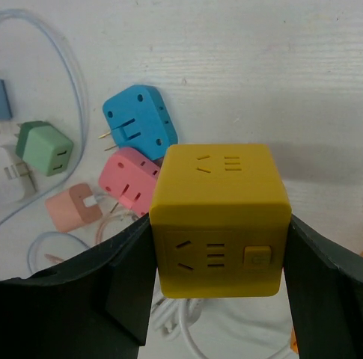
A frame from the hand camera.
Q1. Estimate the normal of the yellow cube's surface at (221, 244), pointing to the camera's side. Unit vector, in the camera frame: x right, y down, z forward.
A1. [-0.11, 0.42, -0.90]

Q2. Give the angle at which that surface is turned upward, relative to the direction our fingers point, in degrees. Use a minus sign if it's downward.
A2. 24

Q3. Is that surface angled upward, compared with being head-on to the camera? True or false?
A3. false

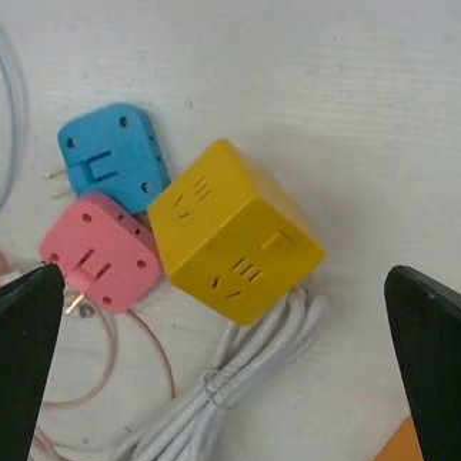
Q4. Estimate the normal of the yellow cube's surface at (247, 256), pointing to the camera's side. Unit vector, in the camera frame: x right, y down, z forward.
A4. [0.22, 0.56, -0.80]

